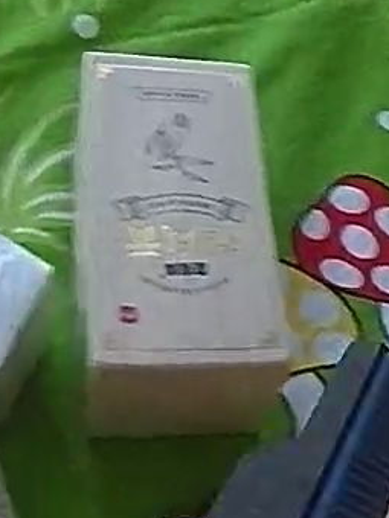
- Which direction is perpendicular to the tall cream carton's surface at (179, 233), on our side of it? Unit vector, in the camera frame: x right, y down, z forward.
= [0.15, -0.47, -0.87]
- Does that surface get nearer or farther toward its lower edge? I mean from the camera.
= Nearer
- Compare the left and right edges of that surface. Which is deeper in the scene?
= The right edge
